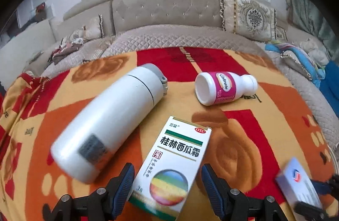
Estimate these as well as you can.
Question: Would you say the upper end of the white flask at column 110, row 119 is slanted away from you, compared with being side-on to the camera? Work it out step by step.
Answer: Ends: upper column 162, row 72; lower column 66, row 173
Axis, lower to upper (right, down, forward): (0.52, -0.64, 0.57)
Result: Yep

